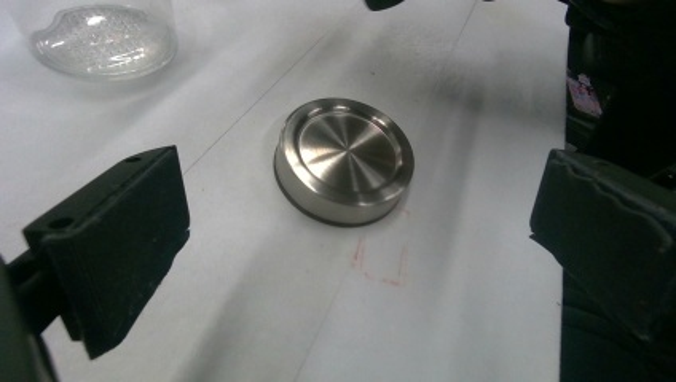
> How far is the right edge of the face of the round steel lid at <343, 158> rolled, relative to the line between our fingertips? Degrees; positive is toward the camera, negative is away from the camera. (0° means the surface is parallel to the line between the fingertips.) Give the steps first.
Normal (right, down, forward): x=0.25, y=-0.52, z=-0.82
Line between the fingertips: x=1.00, y=0.00, z=0.00
Result: -15
